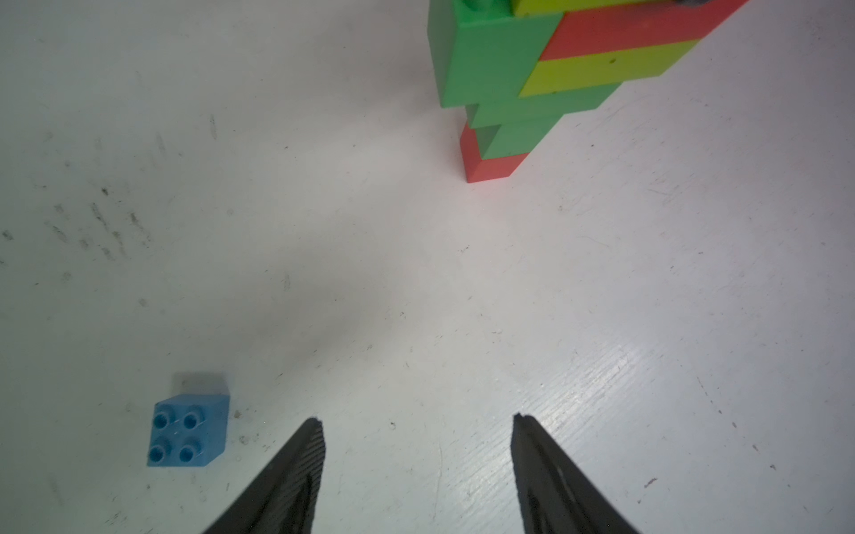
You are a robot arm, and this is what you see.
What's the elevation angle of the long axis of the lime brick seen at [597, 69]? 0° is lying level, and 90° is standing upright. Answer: 10 degrees
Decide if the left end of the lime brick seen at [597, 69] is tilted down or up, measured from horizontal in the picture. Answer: Down
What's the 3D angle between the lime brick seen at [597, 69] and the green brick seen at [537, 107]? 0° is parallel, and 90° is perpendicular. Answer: 5 degrees
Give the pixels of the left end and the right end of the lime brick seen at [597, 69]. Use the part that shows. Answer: [519, 83] and [695, 53]
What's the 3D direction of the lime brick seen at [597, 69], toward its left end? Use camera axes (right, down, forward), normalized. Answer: (-0.99, 0.11, 0.09)
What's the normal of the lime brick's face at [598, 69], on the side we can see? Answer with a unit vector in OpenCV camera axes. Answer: (0.10, 0.99, -0.08)
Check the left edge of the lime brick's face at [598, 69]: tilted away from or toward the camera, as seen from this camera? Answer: Toward
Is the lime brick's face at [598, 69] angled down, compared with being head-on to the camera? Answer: Yes
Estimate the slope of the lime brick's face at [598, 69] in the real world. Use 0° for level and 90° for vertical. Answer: 87 degrees
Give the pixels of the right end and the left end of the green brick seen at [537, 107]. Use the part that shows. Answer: [619, 92] and [467, 119]
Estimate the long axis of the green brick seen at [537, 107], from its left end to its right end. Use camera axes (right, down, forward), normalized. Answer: (0.99, -0.15, -0.02)
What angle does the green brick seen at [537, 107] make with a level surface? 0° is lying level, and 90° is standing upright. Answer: 6 degrees
